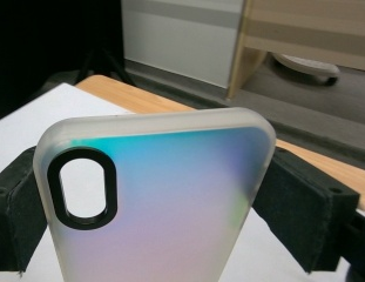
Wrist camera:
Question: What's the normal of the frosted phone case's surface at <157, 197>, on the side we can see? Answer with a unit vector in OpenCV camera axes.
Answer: x=0.28, y=0.51, z=-0.81

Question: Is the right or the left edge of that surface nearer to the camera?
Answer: the left edge

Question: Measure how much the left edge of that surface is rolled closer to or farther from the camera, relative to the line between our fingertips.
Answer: 6 degrees closer to the camera

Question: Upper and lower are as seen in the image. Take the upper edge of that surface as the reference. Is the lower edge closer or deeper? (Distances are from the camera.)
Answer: deeper

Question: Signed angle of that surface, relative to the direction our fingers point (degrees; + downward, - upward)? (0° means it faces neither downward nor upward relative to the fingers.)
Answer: 13

